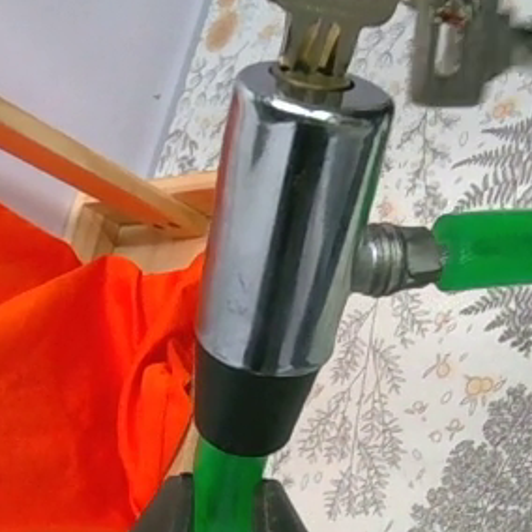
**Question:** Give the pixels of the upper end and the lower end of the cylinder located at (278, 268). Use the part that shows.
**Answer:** (320, 70) and (239, 454)

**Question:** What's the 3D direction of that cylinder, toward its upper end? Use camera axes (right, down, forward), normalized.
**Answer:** (0.17, -0.85, -0.50)

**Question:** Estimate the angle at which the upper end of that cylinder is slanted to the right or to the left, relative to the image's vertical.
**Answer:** to the right by 12°

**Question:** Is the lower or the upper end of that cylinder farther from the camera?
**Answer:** the lower end

